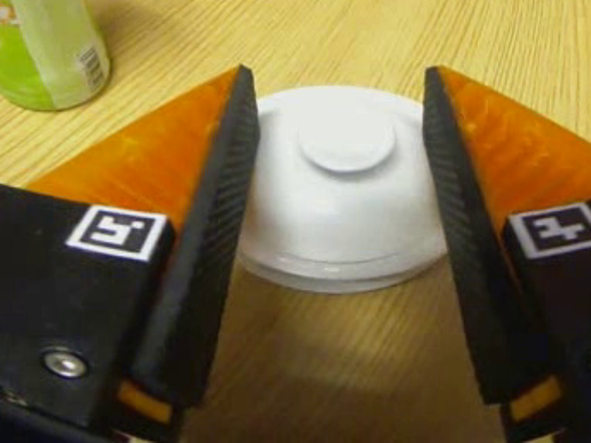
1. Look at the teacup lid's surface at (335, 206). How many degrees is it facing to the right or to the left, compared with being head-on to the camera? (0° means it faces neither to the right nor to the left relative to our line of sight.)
0 degrees.
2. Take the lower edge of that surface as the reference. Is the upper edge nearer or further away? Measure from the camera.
Further away.
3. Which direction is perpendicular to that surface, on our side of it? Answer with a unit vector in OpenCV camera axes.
x=-0.05, y=-0.21, z=-0.98
